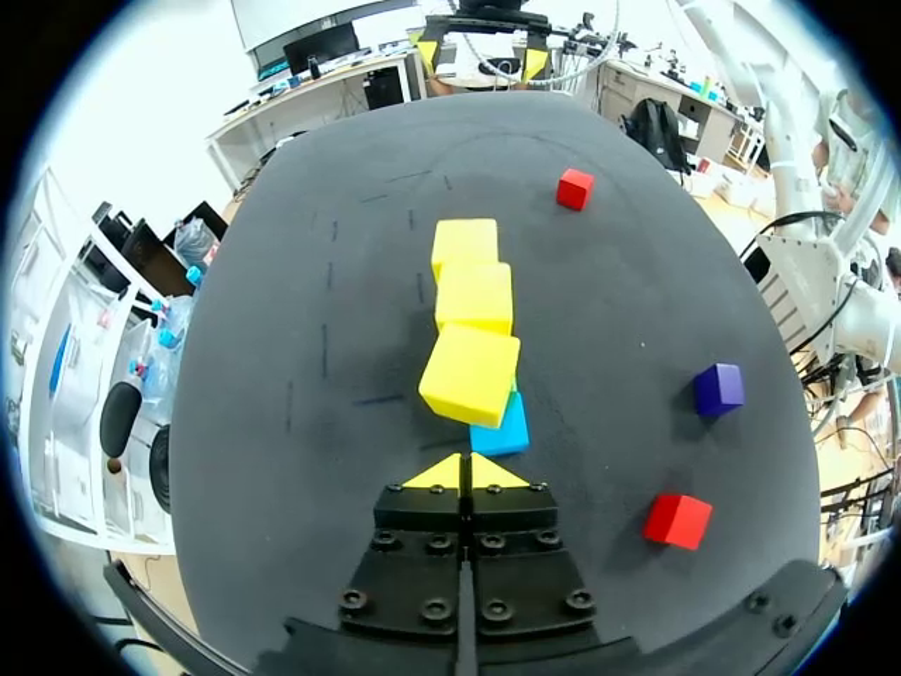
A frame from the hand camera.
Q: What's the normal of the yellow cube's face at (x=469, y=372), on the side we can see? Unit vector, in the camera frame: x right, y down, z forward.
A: [-0.07, -0.42, -0.90]
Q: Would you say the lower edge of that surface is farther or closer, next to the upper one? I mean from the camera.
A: Closer
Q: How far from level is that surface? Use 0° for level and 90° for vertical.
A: 3 deg
